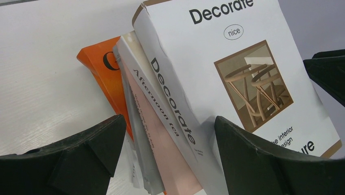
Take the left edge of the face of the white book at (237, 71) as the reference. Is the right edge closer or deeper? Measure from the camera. Deeper
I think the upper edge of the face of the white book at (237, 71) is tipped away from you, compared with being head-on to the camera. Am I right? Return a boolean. True
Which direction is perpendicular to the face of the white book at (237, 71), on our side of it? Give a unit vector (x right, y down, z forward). x=0.30, y=-0.15, z=-0.94
